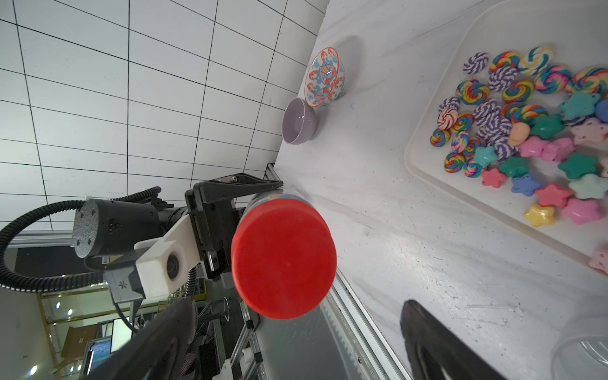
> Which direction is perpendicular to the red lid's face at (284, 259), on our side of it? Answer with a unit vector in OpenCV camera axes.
x=0.17, y=0.05, z=-0.98
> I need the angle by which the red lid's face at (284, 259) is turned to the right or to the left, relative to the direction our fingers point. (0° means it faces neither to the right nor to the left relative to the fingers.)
right by 9 degrees
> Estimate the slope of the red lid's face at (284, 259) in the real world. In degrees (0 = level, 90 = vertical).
65 degrees
